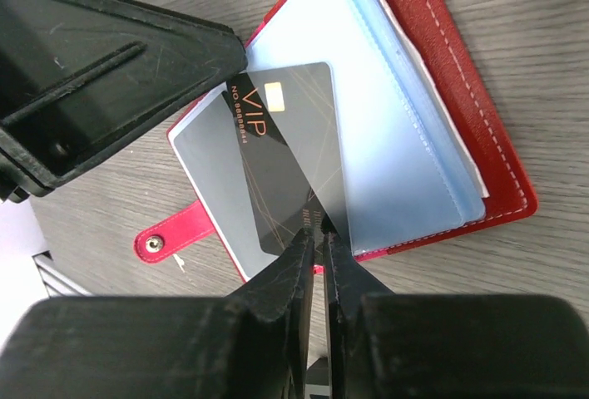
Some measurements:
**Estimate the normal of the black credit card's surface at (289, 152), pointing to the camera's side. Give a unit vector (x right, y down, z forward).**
(-0.62, 0.34, -0.70)

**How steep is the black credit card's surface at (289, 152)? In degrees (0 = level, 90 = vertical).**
1 degree

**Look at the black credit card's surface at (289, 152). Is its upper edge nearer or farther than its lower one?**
nearer

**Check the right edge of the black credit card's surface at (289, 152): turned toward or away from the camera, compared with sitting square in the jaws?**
toward the camera

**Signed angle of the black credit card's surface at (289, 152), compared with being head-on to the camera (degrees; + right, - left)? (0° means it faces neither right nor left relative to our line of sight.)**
-41

